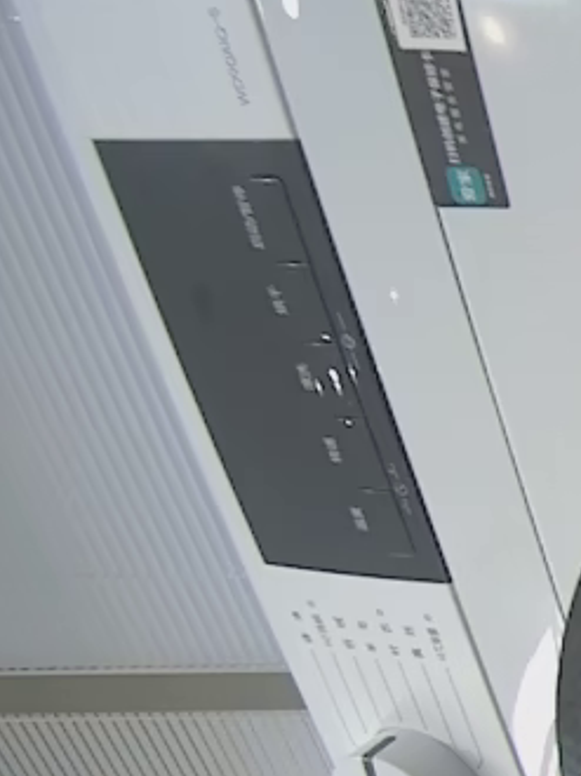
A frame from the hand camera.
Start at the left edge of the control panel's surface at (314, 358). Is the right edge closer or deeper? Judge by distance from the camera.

Closer.

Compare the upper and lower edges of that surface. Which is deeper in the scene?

The lower edge.

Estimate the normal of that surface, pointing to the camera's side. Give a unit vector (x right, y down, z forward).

[-0.57, 0.36, -0.74]

